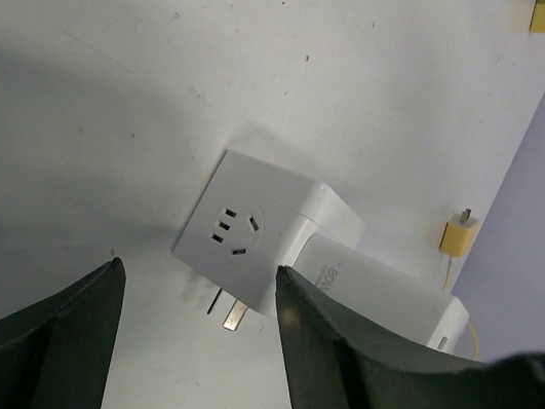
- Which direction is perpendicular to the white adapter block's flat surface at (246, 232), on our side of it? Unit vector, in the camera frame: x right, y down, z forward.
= x=-0.50, y=-0.35, z=-0.80
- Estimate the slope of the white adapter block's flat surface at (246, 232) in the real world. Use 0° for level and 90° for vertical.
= 88°
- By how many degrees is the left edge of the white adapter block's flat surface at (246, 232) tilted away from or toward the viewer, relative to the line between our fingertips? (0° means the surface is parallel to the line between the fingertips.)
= 37° away
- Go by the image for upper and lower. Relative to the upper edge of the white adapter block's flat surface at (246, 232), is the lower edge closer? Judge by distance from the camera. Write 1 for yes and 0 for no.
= 1
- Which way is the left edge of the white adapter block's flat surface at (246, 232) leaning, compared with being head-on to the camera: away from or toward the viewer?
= away
